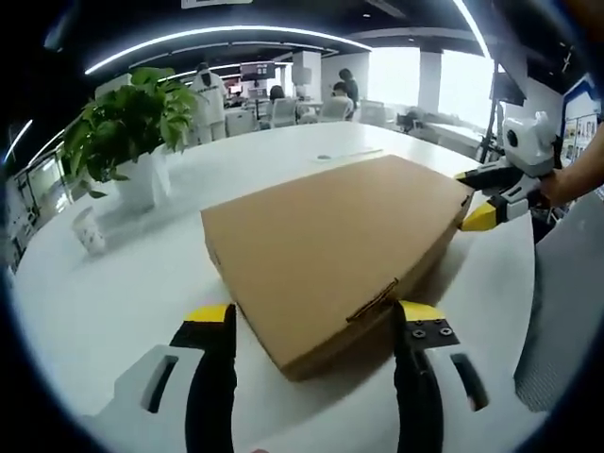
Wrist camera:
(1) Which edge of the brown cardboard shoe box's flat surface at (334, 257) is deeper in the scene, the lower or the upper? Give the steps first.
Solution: Normal (right, down, forward): x=-0.03, y=-0.78, z=-0.62
Result: Upper
